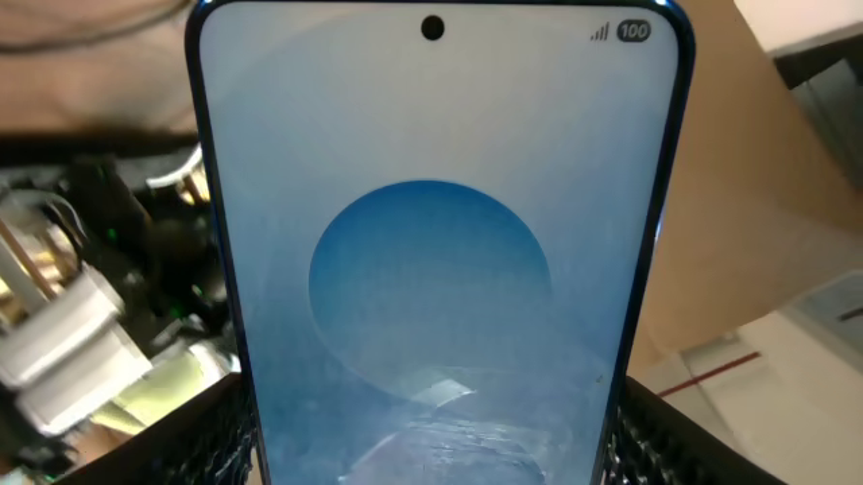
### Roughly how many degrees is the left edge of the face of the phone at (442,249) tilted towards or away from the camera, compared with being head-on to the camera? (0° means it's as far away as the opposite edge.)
0 degrees

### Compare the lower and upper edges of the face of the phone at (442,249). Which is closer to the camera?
The upper edge

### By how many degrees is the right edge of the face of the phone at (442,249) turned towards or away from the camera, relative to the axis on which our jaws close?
Towards the camera by 1 degree

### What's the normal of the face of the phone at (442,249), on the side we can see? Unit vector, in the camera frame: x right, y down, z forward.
(-0.03, 0.34, -0.94)

